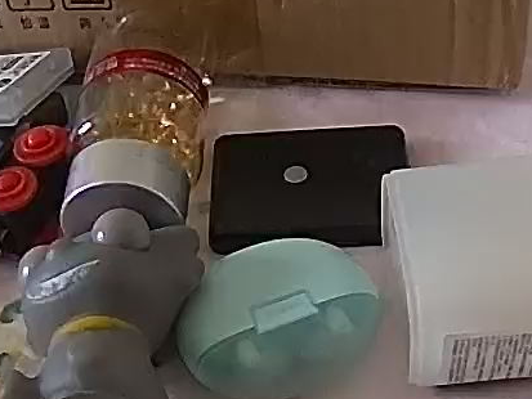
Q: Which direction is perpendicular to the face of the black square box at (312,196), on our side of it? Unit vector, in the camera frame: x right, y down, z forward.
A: (-0.09, -0.69, -0.71)
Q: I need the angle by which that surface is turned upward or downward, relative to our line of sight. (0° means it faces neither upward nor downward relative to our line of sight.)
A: upward by 44°
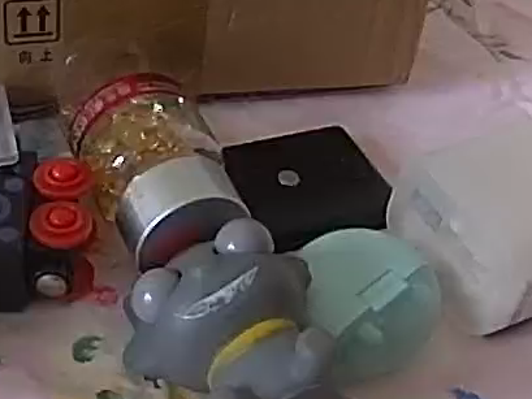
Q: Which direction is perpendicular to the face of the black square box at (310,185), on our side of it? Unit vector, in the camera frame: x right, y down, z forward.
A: (0.18, -0.73, -0.66)
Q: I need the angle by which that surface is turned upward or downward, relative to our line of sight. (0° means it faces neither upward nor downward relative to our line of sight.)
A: upward by 49°
